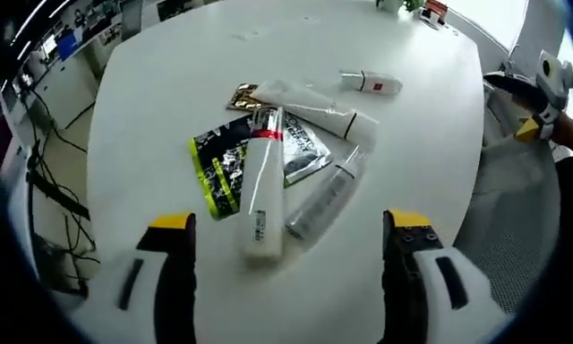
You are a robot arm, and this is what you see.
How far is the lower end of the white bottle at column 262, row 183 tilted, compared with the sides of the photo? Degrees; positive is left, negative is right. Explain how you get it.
Ends: lower column 259, row 259; upper column 269, row 106
Result: 4
